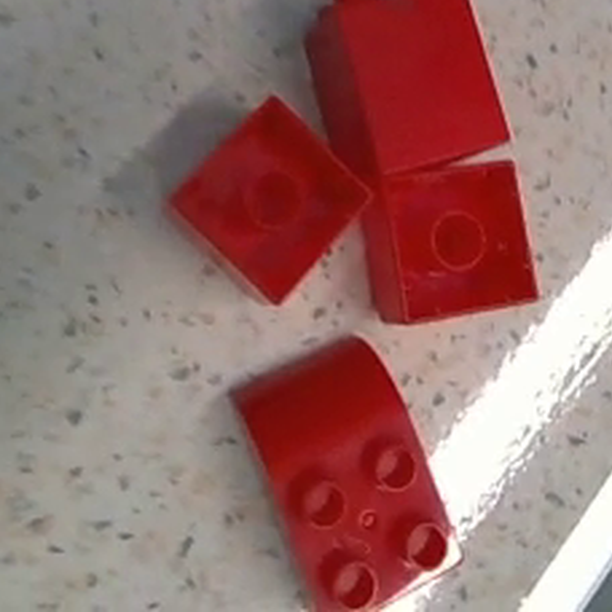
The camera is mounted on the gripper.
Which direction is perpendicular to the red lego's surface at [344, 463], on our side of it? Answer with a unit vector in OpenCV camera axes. [0.15, 0.04, -0.99]
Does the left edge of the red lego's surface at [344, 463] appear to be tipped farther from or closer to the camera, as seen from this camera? Closer.
